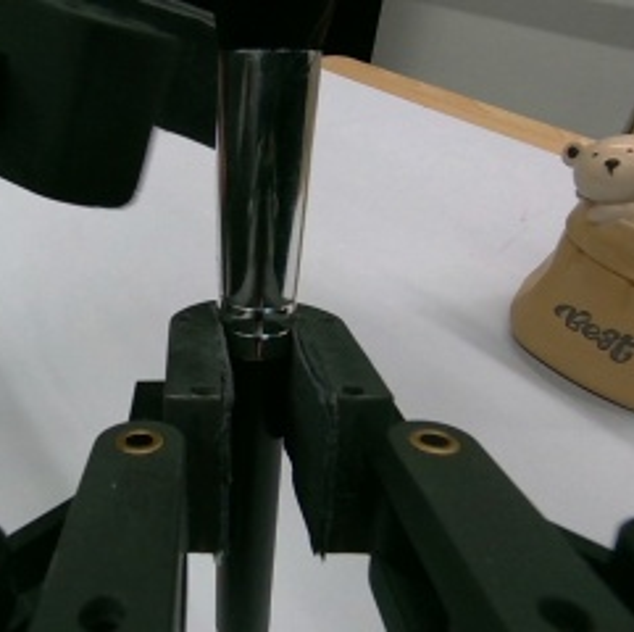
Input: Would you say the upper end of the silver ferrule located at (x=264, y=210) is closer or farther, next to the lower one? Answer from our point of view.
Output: closer
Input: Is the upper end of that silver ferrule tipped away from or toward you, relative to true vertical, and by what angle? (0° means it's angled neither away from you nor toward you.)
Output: away from me by 17°
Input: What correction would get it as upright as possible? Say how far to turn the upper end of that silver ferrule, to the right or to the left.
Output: turn it to the right by 1°
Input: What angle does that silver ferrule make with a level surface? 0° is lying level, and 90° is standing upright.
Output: 73°
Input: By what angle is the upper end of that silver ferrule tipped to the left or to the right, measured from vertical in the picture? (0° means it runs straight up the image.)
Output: to the right by 2°
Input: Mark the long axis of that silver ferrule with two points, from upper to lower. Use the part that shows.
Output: (x=269, y=50) and (x=258, y=357)
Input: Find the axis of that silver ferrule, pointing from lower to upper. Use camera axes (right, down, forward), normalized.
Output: x=0.07, y=-0.91, z=-0.41
